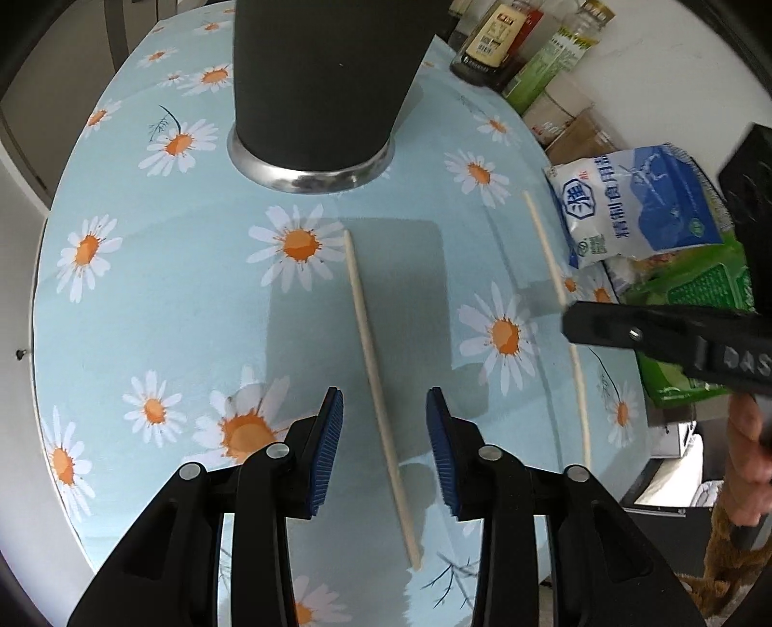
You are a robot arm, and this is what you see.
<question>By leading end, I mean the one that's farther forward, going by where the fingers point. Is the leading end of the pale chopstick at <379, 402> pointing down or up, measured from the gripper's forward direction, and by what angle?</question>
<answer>Up by 63°</answer>
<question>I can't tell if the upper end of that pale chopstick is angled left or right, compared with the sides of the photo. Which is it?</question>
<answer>Left</answer>
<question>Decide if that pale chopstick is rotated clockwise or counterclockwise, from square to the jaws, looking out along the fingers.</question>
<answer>Counterclockwise</answer>
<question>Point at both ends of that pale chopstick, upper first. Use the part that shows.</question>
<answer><346, 229> and <417, 570></answer>
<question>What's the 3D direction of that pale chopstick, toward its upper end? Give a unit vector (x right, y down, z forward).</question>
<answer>[-0.20, -0.95, 0.23]</answer>
